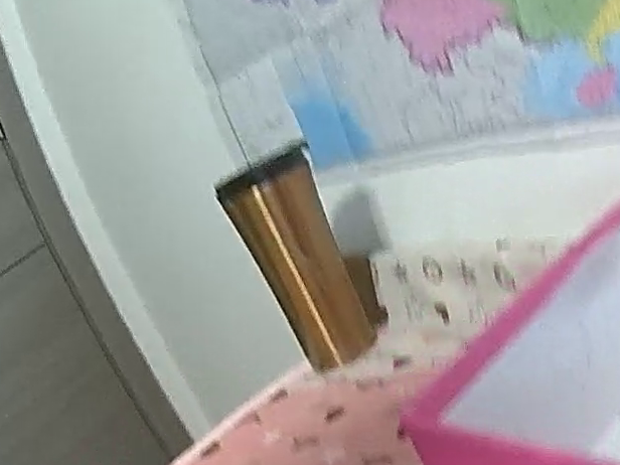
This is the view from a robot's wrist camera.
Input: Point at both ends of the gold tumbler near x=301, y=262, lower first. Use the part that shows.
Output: x=349, y=361 and x=255, y=163
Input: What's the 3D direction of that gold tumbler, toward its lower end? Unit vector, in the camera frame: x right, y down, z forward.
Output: x=0.41, y=0.89, z=0.21
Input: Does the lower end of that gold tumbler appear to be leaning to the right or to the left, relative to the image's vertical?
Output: Right
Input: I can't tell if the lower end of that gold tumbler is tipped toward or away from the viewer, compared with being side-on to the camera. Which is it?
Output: Away
